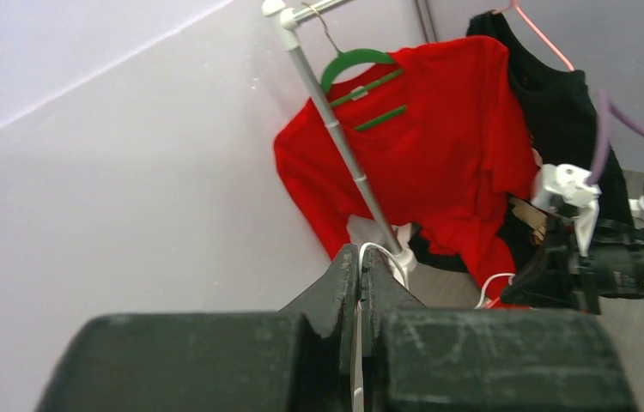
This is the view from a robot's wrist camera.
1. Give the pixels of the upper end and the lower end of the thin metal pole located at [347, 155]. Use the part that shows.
[293, 48] and [398, 254]
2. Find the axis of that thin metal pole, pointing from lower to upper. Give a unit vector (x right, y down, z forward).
x=-0.44, y=-0.71, z=-0.56
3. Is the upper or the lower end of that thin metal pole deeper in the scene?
Lower.
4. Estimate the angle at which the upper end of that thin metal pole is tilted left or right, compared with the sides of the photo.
Left by 27°.
